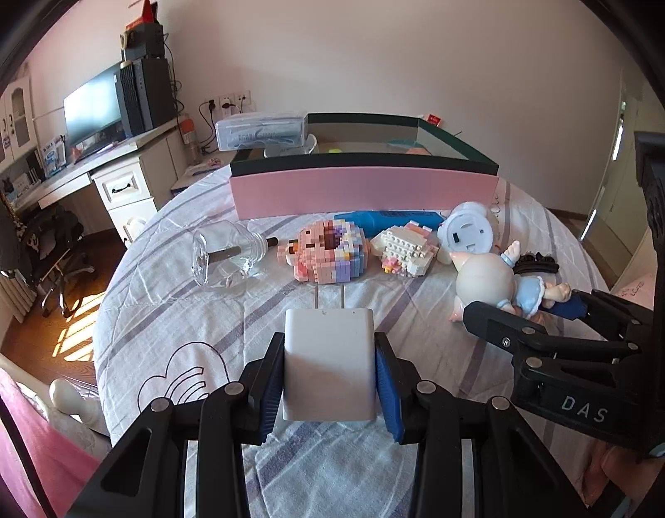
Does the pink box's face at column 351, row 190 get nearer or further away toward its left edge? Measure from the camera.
nearer
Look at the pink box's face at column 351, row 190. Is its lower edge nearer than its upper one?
no
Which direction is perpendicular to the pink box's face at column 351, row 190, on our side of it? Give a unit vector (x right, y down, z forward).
x=0.11, y=0.65, z=-0.75
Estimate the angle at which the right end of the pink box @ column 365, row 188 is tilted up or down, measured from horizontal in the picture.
up by 2 degrees
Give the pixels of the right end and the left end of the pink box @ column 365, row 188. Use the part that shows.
column 497, row 191 and column 232, row 201
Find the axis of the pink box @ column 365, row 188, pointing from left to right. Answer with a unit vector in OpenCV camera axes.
x=0.99, y=-0.09, z=0.07
